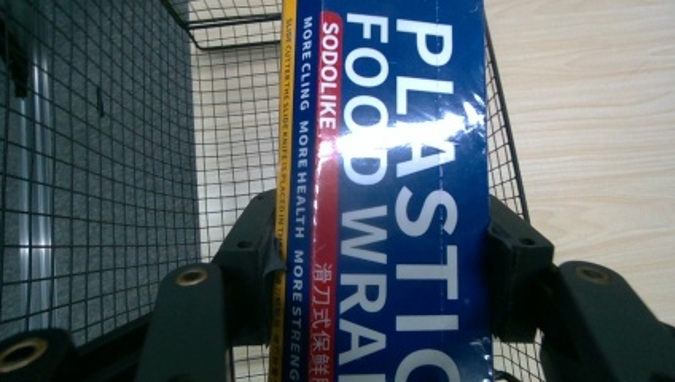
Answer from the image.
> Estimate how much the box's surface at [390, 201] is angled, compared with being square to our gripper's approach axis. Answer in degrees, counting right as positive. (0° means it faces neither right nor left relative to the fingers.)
10
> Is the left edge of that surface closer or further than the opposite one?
Closer.
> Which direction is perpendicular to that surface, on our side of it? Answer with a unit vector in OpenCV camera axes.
(0.16, -0.14, -0.98)
